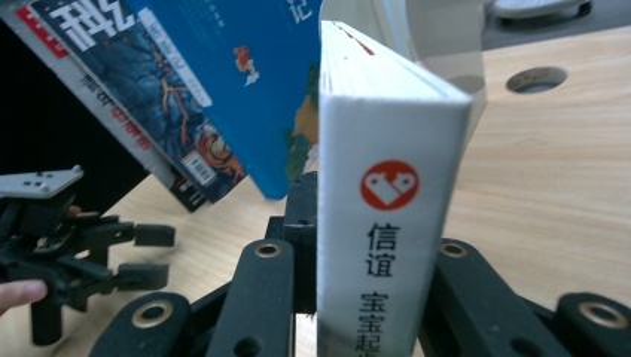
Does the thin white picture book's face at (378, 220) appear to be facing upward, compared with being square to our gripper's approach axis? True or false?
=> False
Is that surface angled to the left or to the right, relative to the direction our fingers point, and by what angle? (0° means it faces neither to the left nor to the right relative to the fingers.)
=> 4 deg left
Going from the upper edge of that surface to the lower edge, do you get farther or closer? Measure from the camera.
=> Farther
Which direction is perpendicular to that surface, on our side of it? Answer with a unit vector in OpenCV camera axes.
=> [-0.06, 0.49, -0.87]
